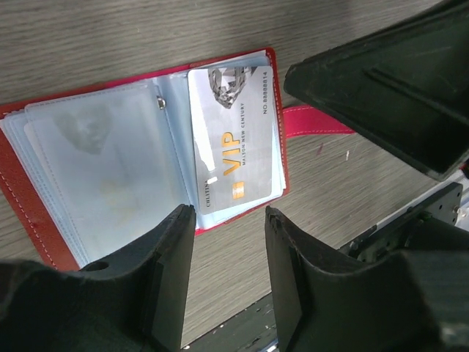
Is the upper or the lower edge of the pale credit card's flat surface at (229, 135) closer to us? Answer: Upper.
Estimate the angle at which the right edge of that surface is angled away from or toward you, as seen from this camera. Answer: 28 degrees away.
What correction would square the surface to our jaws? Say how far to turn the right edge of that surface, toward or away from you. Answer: Turn it 28 degrees toward me.
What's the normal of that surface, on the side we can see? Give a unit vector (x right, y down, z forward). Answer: x=0.47, y=0.29, z=-0.83
